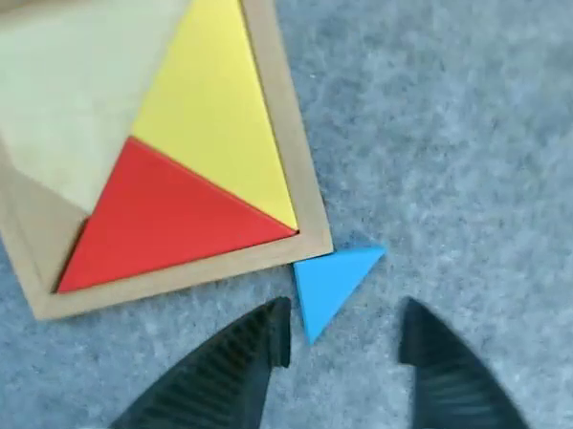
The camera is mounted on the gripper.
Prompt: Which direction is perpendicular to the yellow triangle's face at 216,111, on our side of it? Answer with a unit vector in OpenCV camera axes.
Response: (-0.12, 0.15, -0.98)

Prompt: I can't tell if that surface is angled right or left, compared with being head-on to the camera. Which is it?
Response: Left

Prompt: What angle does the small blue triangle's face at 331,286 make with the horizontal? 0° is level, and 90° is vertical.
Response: 2 deg

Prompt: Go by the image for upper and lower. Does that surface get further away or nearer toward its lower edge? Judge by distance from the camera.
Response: Further away

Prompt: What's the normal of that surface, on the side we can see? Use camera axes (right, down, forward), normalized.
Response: (-0.10, 0.21, -0.97)

